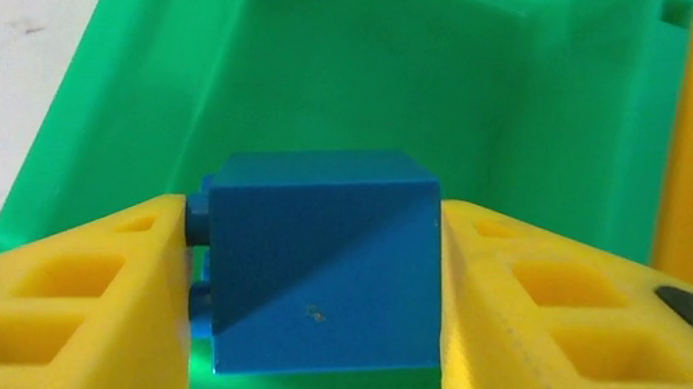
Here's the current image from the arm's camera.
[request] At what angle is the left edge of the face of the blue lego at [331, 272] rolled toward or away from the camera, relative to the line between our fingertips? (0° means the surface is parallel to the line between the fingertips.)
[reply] 1 deg toward
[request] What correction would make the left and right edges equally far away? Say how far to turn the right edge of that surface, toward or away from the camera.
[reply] Turn it 3 deg toward the camera
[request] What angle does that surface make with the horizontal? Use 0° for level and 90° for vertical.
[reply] 14 deg
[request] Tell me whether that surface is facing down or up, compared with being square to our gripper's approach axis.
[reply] Up
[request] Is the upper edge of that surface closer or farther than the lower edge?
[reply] Closer
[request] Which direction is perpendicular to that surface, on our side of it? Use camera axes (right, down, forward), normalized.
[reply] x=0.07, y=0.26, z=-0.96
